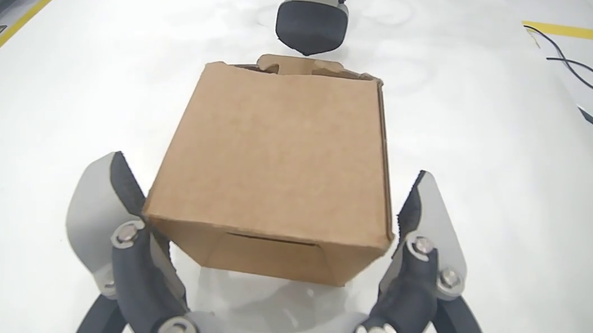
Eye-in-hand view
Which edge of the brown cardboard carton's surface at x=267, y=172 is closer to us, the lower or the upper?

Lower

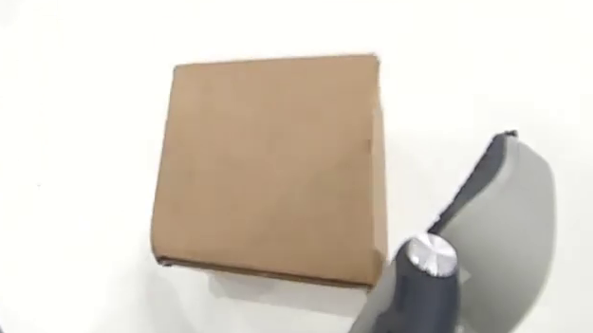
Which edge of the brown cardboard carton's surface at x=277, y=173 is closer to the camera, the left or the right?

Right

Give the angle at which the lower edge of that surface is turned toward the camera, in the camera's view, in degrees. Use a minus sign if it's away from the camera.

14

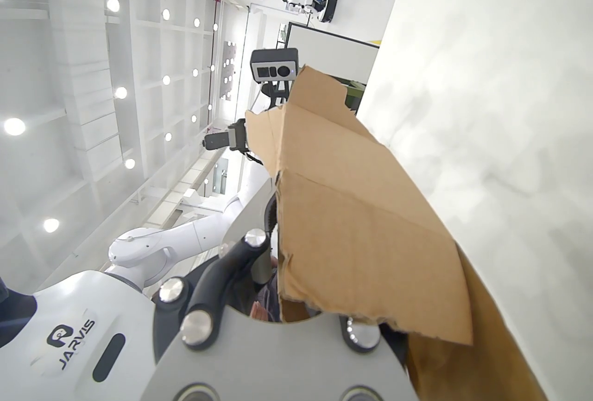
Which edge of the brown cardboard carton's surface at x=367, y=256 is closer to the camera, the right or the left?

Left

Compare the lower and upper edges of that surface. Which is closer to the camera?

Lower

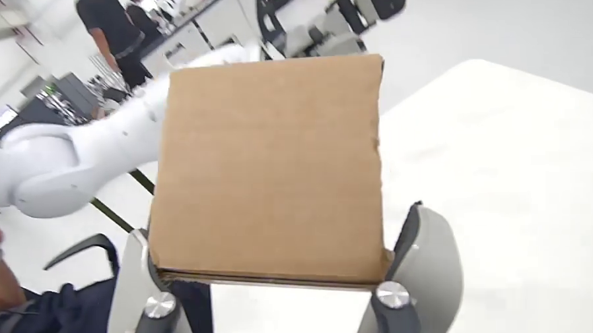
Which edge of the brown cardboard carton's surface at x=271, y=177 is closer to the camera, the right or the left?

Right

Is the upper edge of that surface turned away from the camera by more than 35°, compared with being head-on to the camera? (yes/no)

No

